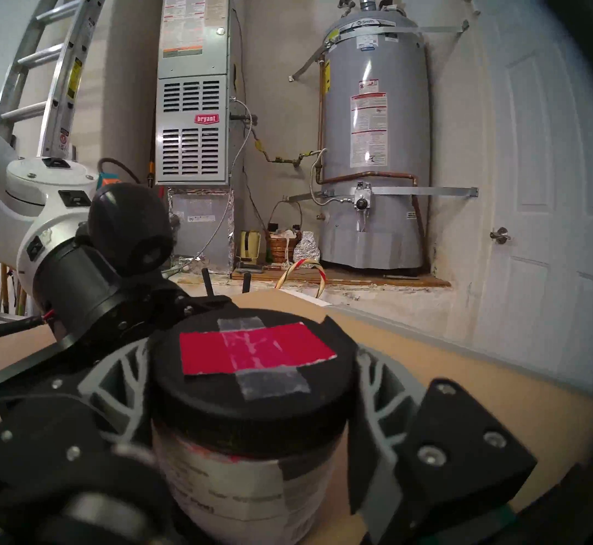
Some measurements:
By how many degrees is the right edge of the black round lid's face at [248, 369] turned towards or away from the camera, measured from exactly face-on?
2° away
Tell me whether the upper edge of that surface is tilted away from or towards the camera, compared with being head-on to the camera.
Away
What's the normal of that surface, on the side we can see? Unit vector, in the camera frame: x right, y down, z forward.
(0.09, -0.94, -0.34)
